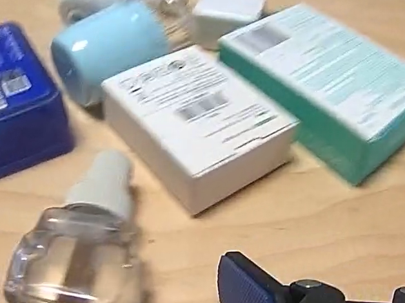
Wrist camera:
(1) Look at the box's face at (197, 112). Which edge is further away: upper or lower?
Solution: upper
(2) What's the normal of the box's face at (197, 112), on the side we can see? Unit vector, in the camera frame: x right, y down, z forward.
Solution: x=0.03, y=-0.71, z=-0.71
